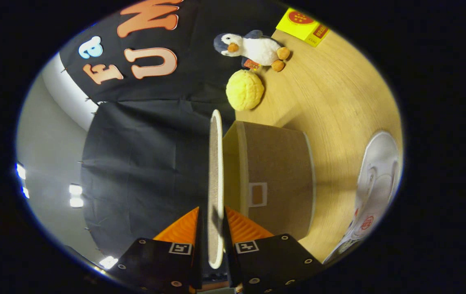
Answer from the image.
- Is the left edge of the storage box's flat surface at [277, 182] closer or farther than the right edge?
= closer
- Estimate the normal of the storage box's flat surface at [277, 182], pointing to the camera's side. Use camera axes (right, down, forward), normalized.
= [0.37, -0.32, -0.87]
